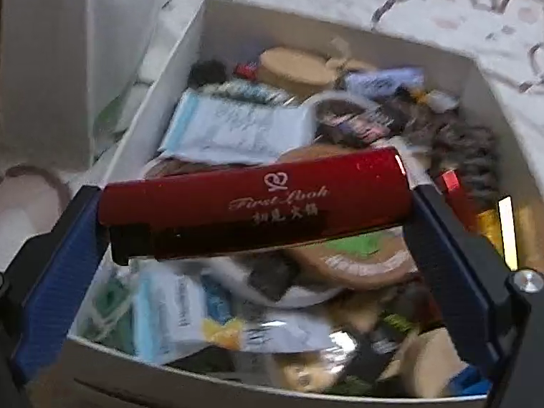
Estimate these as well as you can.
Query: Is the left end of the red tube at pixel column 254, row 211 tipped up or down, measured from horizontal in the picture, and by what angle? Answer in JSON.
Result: {"direction": "down", "degrees": 7}
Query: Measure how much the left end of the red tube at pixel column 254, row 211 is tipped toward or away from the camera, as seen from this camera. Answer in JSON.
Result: {"direction": "toward", "degrees": 1}
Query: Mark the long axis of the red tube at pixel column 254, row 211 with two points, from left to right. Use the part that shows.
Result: column 99, row 225 and column 408, row 185
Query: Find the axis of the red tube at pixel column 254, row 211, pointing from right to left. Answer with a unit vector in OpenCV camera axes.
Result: (-0.99, 0.14, -0.05)
